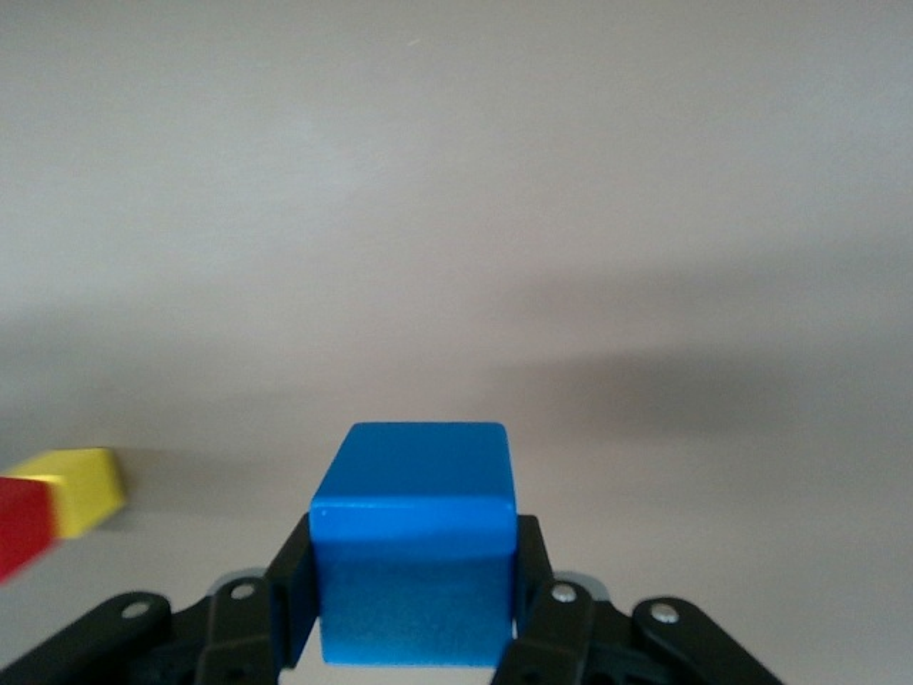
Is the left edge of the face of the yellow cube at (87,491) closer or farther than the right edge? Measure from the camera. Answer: Closer
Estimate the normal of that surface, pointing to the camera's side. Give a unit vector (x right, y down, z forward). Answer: x=0.98, y=-0.14, z=-0.15
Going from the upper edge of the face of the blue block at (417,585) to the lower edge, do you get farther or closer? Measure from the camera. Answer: Farther
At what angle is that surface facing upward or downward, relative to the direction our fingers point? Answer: 4° down
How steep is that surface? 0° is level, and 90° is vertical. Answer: 3°
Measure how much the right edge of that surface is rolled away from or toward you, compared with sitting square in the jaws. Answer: 4° toward
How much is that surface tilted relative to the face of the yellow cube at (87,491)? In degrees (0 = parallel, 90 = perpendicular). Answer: 86°
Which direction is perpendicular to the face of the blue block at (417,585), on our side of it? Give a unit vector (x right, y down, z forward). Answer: x=-0.06, y=0.18, z=-0.98
